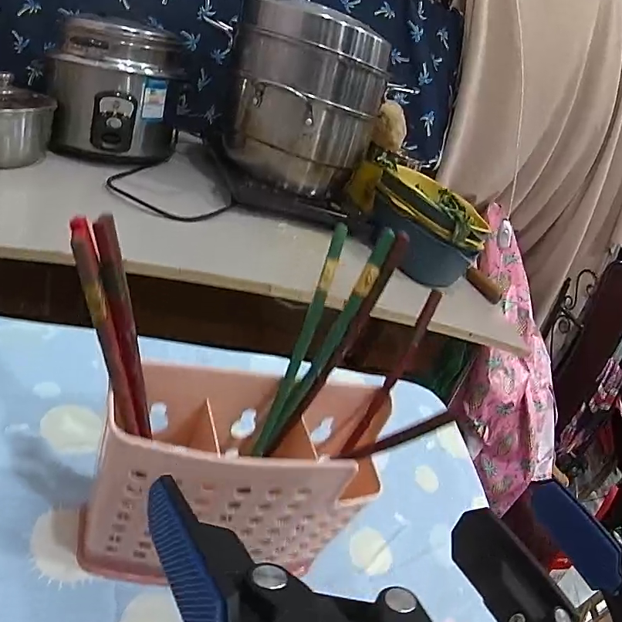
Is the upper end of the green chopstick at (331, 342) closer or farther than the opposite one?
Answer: closer
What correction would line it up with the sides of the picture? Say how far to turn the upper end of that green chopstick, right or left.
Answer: turn it 31 degrees left
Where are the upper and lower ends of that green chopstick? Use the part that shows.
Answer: (391, 229) and (260, 449)
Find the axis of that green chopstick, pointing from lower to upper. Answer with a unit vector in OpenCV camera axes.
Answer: [0.51, -0.84, -0.21]
